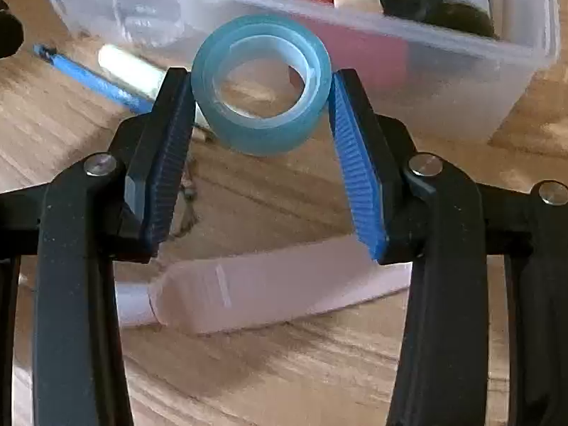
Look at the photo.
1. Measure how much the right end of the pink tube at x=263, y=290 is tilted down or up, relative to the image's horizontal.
9° up
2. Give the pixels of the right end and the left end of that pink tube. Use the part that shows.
x=405, y=255 and x=118, y=303
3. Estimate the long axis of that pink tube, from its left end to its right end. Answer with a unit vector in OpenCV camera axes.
[0.98, -0.20, 0.00]
